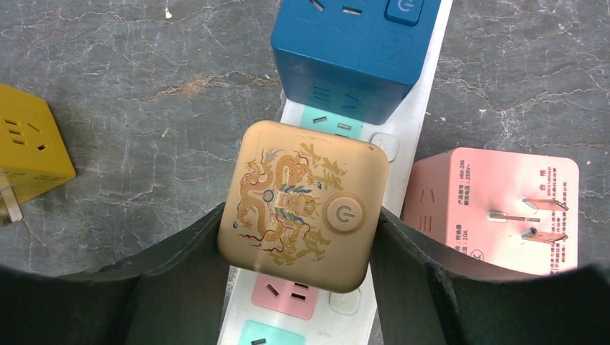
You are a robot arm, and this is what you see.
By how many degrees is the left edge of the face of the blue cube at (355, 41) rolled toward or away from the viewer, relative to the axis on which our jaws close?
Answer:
3 degrees away
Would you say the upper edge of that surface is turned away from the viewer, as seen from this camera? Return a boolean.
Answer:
true
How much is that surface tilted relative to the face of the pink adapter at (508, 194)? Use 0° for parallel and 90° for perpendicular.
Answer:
2 degrees
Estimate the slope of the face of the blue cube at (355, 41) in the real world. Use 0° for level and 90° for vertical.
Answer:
1 degree
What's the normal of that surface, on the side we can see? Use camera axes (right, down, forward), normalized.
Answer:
x=-0.05, y=-0.08, z=-1.00
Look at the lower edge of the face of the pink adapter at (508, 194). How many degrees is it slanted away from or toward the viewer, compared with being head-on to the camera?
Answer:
3 degrees toward
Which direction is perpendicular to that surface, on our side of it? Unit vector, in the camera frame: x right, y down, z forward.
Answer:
x=-0.02, y=-0.10, z=-1.00
